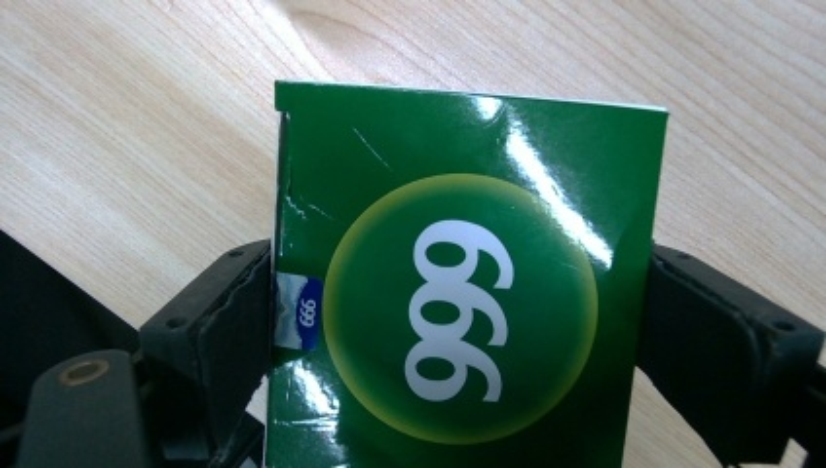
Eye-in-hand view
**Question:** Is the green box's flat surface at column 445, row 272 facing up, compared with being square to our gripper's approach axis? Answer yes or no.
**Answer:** yes

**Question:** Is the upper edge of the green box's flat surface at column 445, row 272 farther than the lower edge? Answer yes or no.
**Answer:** no

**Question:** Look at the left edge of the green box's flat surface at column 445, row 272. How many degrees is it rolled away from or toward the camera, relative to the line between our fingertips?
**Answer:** 1° away

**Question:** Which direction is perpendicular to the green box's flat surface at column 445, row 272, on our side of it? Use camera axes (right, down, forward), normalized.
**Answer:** [-0.01, 0.11, -0.99]

